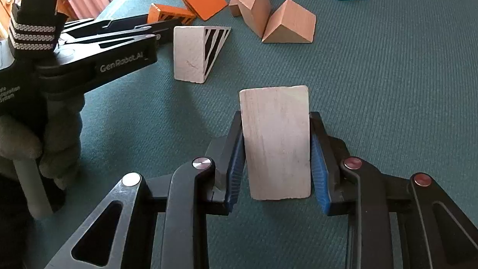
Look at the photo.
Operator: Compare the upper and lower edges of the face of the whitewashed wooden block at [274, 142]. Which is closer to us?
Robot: the upper edge
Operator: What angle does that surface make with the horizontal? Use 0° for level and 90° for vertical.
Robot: 44 deg
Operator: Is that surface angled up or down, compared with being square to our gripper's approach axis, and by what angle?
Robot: 12 deg up
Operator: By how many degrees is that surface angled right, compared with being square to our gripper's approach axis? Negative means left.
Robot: -5
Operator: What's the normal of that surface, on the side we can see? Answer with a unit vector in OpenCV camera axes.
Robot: x=-0.23, y=0.36, z=-0.90
